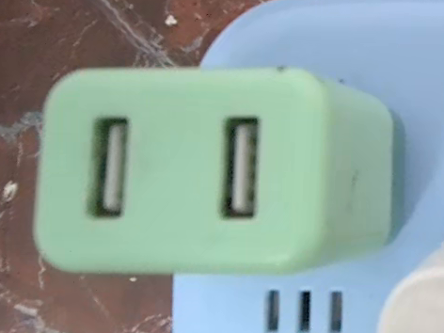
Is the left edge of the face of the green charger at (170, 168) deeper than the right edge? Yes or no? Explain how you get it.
Normal (right, down, forward): x=-0.46, y=0.00, z=-0.89
Result: yes

